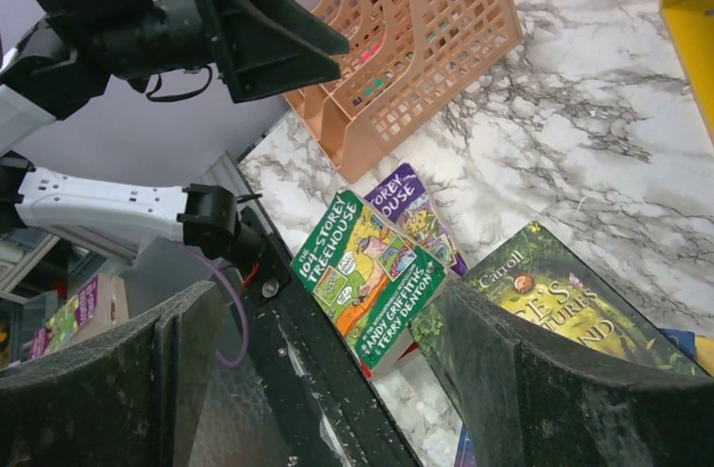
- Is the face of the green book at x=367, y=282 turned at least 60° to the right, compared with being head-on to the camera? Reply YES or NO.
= NO
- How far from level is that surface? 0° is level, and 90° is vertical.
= 8°
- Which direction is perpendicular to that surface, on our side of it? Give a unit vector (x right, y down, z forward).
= x=-0.60, y=-0.35, z=-0.72
